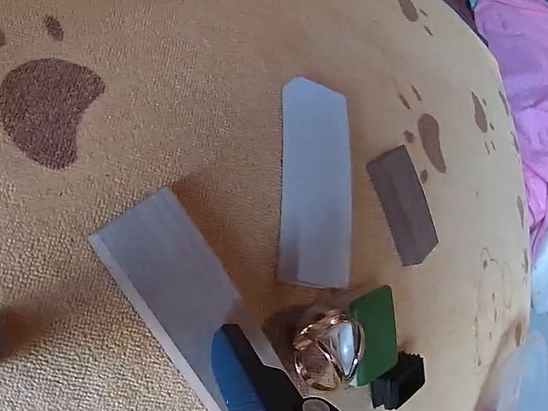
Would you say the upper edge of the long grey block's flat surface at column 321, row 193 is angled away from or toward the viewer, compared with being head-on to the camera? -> Away from the viewer.
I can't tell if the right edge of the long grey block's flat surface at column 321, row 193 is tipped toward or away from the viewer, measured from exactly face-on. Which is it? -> Away from the viewer.
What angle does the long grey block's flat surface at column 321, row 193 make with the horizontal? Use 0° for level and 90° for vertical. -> 2 degrees.
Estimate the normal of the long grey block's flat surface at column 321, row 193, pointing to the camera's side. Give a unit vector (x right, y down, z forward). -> [0.56, -0.20, -0.80]
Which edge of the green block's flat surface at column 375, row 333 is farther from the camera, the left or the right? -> The right edge.
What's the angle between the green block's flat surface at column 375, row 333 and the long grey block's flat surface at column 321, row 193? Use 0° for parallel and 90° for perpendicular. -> 1 degree.
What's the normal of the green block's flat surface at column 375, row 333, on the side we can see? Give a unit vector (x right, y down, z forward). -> [0.58, -0.19, -0.79]
